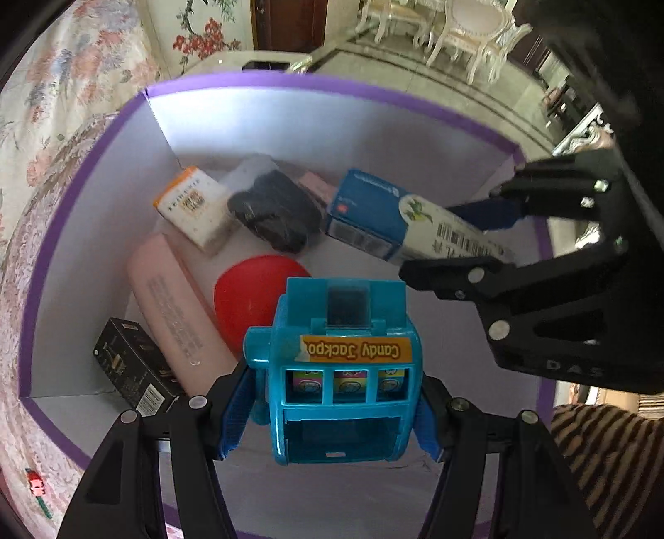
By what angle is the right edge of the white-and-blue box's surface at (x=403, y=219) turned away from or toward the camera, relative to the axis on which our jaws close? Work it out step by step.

Normal (right, down, forward): (0.12, -0.30, -0.95)
Line between the fingertips: (1.00, 0.01, 0.03)
Result: 5 degrees away

